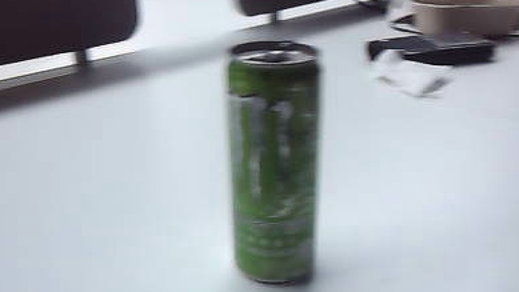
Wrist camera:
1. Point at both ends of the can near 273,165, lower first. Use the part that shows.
274,283 and 273,42
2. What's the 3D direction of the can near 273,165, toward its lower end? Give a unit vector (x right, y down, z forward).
x=0.02, y=0.93, z=0.38
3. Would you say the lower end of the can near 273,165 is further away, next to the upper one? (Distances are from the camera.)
yes
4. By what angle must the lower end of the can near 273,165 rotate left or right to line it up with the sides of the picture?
0°
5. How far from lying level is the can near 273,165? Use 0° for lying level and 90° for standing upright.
89°
